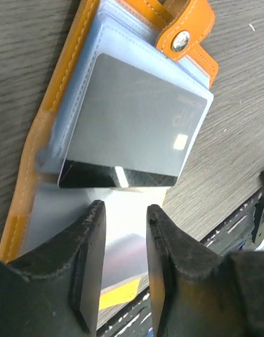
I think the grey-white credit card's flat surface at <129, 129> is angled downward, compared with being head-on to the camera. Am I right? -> yes
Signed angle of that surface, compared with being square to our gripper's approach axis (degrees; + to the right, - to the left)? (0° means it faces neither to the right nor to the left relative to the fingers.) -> 42
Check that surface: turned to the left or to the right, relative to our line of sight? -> to the right
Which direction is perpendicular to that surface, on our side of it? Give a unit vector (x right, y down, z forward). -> (0.65, 0.39, -0.65)
